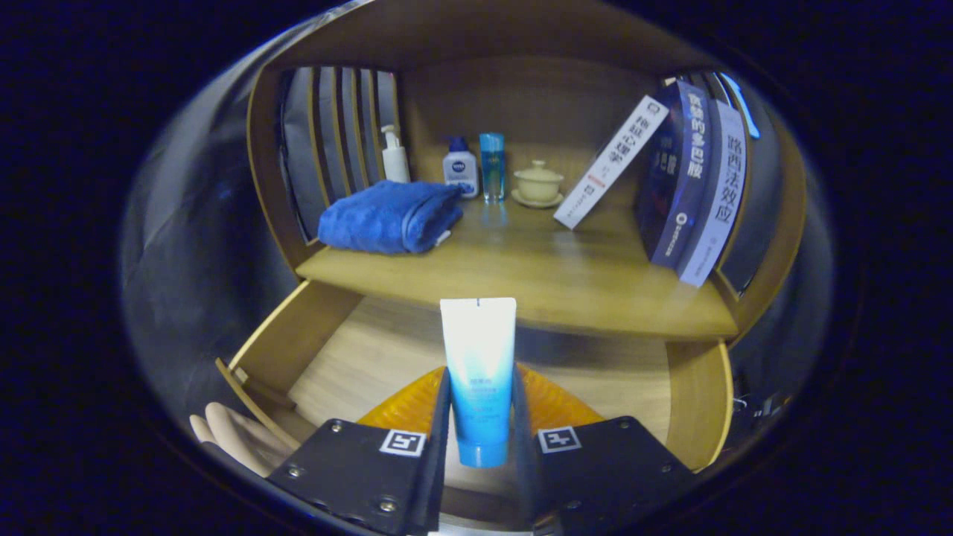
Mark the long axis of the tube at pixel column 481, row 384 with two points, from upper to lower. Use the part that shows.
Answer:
column 477, row 298 and column 486, row 467
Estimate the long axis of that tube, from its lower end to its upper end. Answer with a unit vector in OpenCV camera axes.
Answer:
x=-0.03, y=-0.99, z=0.10
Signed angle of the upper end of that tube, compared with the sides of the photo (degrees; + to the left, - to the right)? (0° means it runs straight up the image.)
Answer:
3
